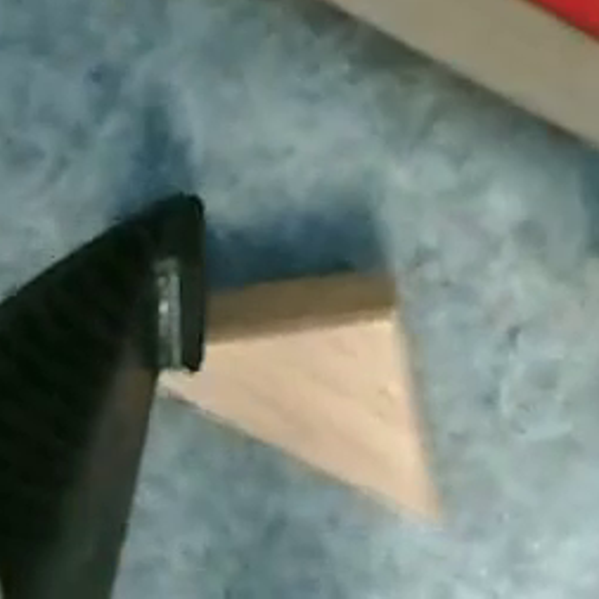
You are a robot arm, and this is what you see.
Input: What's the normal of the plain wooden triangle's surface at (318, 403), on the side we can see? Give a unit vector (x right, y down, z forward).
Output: [-0.01, 0.71, -0.70]
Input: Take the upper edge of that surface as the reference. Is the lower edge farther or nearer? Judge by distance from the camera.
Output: Farther
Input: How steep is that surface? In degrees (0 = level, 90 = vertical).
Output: 9°
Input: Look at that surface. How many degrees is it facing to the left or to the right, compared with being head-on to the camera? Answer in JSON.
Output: {"direction": "none", "degrees": 0}
